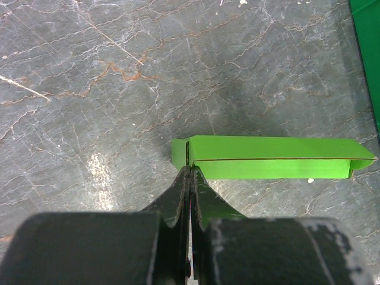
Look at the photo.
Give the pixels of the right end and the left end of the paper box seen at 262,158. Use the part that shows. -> 376,160 and 171,156
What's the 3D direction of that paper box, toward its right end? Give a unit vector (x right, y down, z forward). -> (0.99, 0.03, 0.13)
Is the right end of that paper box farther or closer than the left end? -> Farther.
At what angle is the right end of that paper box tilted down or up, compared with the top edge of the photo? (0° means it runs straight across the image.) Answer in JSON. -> {"direction": "down", "degrees": 1}
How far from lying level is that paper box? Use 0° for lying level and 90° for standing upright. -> 2 degrees.
